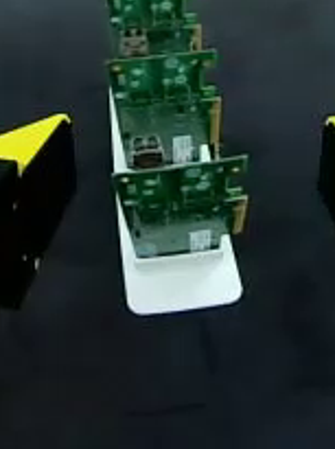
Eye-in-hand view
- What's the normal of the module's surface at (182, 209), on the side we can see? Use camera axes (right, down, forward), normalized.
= [0.15, 0.89, -0.42]
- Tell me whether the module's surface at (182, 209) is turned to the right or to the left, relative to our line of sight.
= Right
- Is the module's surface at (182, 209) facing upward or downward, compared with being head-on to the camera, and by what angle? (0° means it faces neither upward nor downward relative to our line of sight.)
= Down by 63 deg
